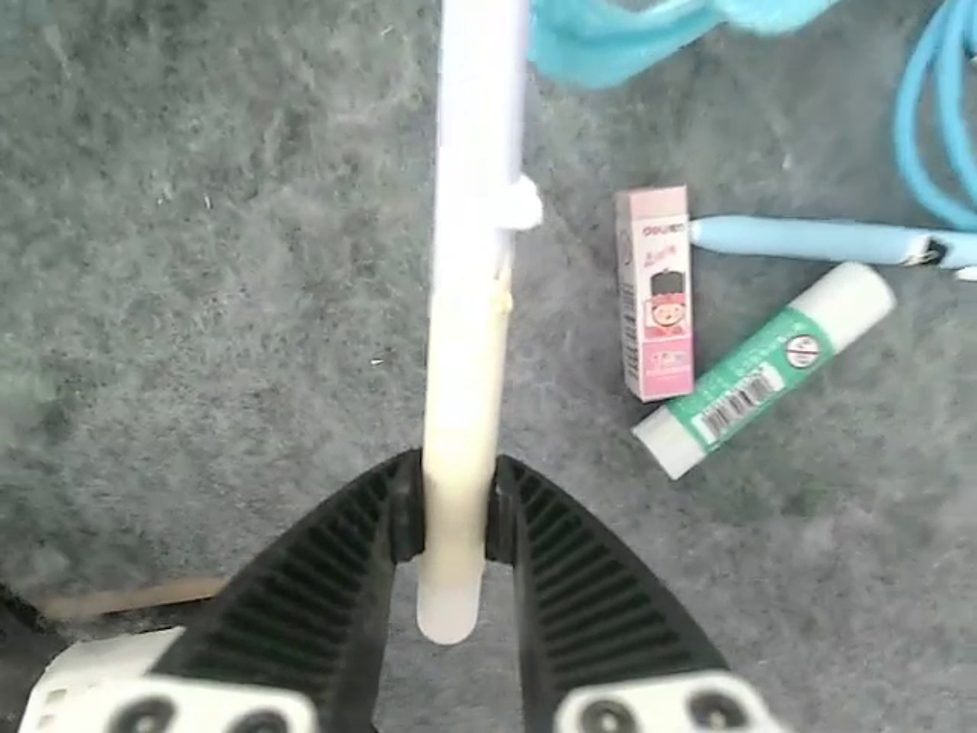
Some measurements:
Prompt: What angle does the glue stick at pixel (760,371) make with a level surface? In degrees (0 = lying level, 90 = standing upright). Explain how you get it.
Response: Ends: right (878,275); left (655,458)
Axis, left to right (right, down, forward): (0.78, -0.63, 0.01)
Up: (0.11, 0.18, -0.98)
Result: 2°

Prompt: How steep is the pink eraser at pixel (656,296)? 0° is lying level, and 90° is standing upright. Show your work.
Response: Ends: lower (660,400); upper (653,188)
Axis, upper to lower (right, down, forward): (0.08, 0.98, 0.20)
Up: (0.11, 0.18, -0.98)
Result: 1°

